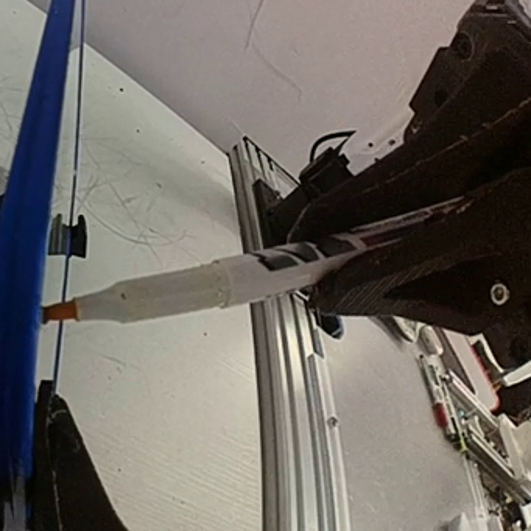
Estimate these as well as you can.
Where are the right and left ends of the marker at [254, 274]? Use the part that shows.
[460, 206] and [44, 322]
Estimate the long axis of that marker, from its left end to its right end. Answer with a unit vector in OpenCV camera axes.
[0.89, -0.23, 0.38]
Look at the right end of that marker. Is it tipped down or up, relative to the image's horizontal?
Up
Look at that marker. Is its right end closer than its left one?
No
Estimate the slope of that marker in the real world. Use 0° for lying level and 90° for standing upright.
40 degrees
